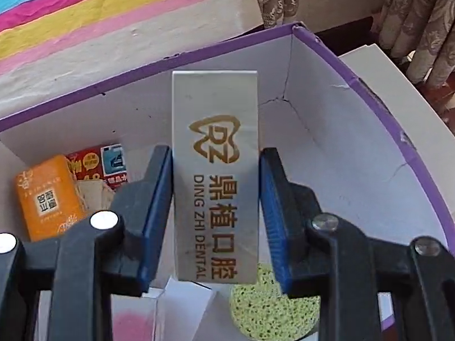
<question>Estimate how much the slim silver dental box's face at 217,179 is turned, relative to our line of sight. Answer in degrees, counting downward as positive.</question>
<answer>1</answer>
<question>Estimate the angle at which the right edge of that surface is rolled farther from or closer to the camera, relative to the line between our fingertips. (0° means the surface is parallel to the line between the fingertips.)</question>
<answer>0 degrees.</answer>
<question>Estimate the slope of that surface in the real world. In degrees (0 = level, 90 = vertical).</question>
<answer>23 degrees.</answer>
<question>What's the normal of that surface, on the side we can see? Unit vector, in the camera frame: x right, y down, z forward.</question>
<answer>(0.02, -0.01, -1.00)</answer>
